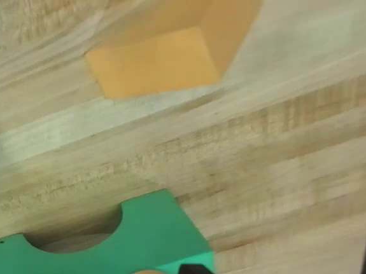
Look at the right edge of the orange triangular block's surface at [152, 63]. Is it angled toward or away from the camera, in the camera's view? toward the camera
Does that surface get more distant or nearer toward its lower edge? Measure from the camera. more distant
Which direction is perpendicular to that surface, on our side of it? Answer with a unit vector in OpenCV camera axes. x=-0.29, y=0.67, z=-0.68
